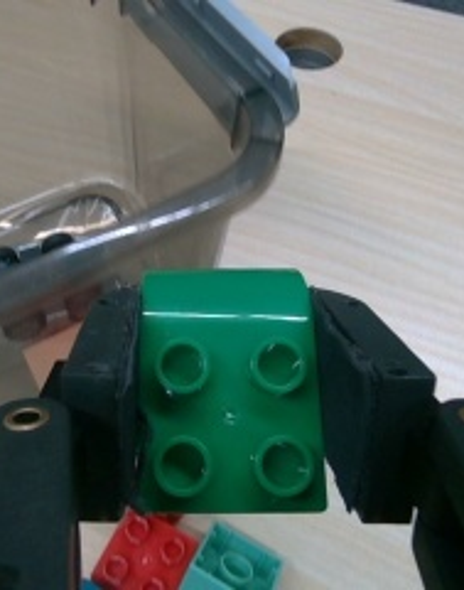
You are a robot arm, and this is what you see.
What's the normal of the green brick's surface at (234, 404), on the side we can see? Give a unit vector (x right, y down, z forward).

[0.05, -0.18, -0.98]

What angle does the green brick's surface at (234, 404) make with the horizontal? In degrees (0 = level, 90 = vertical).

20 degrees

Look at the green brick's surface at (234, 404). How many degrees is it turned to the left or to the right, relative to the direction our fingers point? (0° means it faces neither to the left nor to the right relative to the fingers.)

left by 4 degrees

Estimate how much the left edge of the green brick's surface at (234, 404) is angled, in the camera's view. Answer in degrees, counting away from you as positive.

-3

